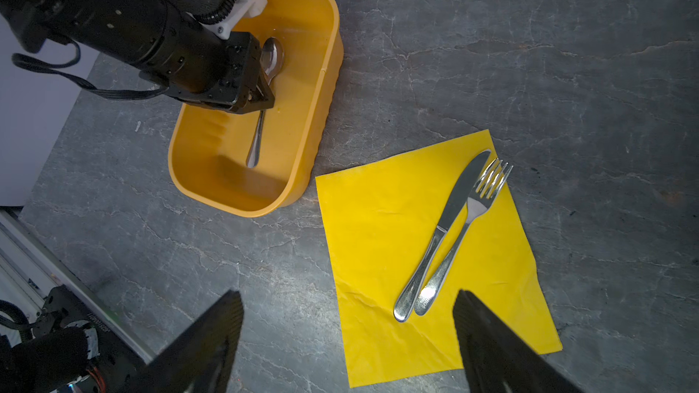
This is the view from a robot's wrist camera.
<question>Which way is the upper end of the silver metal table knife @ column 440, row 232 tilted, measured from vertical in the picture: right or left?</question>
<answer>Right.</answer>
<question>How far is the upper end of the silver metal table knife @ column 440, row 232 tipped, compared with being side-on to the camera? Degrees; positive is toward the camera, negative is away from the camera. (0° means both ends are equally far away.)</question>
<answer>0</answer>
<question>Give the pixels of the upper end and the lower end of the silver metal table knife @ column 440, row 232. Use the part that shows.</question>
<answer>column 482, row 147 and column 397, row 320</answer>
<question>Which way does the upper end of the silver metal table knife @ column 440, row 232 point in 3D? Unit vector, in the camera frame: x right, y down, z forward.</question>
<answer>x=0.49, y=-0.87, z=-0.05</answer>
